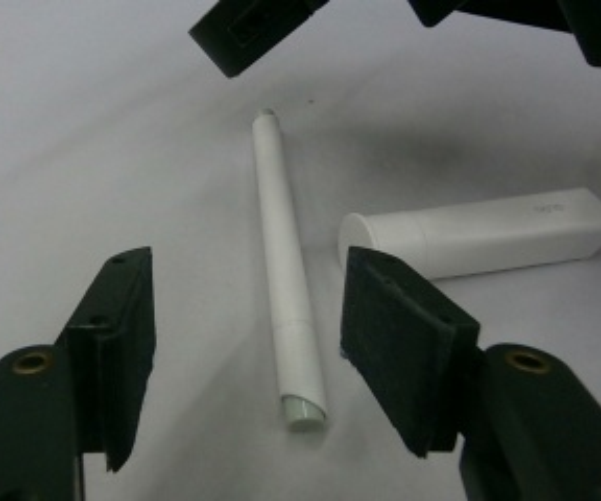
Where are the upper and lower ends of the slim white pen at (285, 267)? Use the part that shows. (263, 111) and (306, 429)
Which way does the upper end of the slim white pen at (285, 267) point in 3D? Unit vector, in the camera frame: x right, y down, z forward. (-0.12, -0.73, 0.67)
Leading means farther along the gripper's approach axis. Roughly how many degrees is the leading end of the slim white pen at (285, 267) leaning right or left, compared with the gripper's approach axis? 0 degrees
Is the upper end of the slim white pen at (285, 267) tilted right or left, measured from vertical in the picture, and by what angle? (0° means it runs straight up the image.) left by 8 degrees
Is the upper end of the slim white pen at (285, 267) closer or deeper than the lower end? deeper
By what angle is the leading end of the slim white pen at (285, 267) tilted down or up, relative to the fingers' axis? up by 30 degrees
